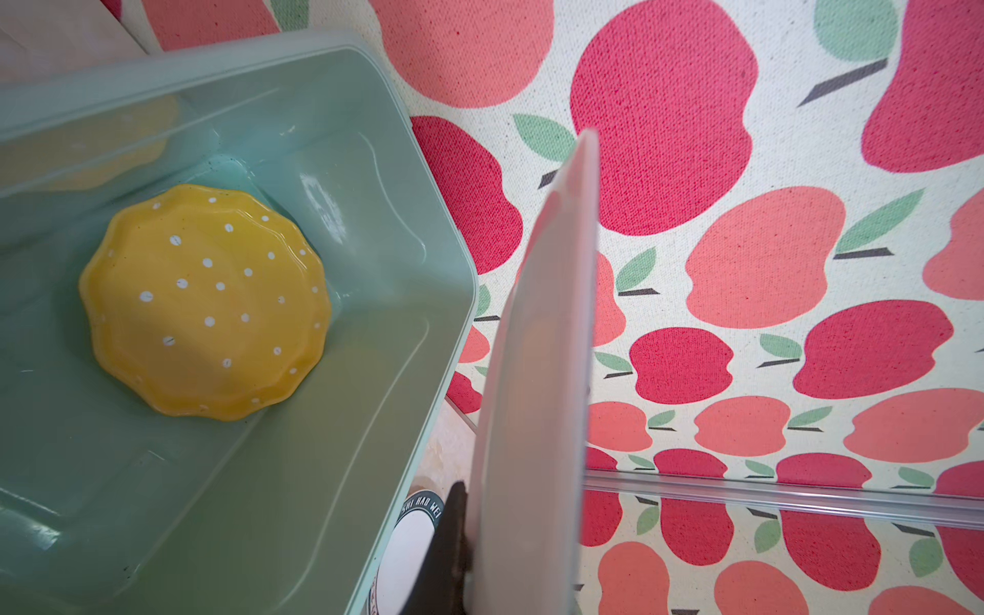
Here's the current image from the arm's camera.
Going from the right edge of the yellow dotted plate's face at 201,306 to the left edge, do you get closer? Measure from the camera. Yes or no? Yes
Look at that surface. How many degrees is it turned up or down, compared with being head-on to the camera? Up by 6°
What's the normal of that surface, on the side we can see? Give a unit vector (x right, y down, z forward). (0.90, -0.10, -0.43)
